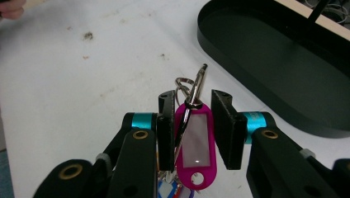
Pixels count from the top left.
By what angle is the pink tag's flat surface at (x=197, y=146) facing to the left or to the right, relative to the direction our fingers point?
left by 5°
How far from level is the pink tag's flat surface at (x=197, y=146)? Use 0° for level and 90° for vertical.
19°
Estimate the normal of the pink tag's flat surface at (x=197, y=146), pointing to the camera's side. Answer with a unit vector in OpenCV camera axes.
(-0.07, -0.18, -0.98)
